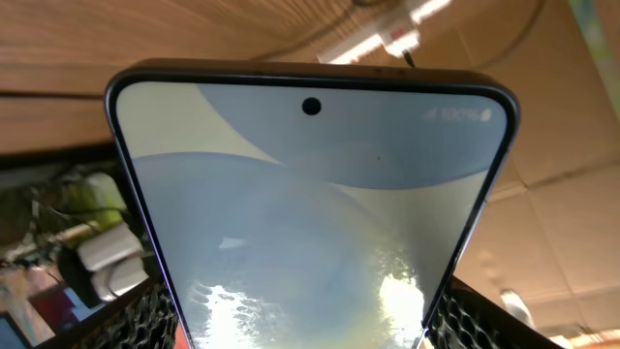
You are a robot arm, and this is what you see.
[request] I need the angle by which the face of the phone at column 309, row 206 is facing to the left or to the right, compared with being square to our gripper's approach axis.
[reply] 0 deg
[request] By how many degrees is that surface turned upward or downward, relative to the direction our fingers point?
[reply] Down by 6 deg
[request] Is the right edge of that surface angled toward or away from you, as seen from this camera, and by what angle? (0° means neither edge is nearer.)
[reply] Toward by 1 deg
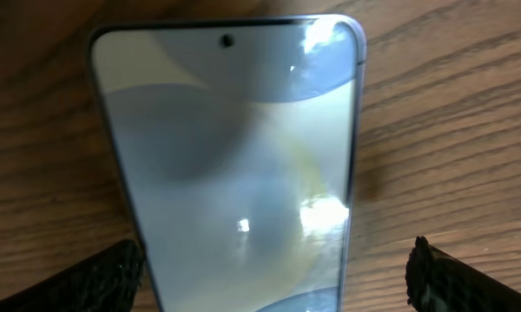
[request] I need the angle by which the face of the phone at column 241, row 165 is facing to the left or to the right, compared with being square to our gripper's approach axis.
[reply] Right by 5 deg
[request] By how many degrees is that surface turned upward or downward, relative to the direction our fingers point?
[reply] Up by 2 deg
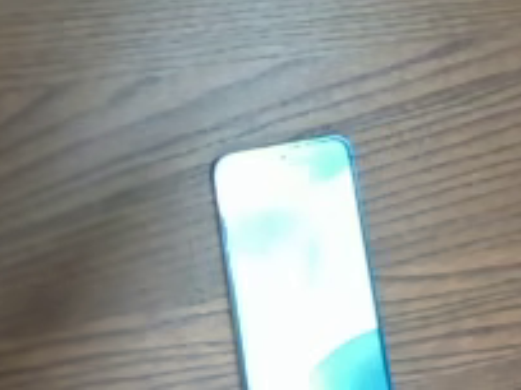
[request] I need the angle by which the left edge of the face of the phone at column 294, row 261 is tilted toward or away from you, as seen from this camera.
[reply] Toward by 11 deg
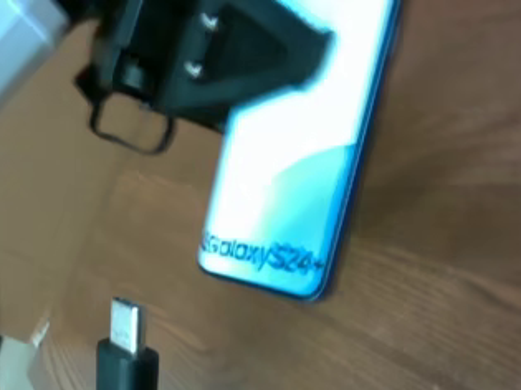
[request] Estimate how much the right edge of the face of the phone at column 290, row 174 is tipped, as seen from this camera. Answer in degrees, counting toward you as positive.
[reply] 44
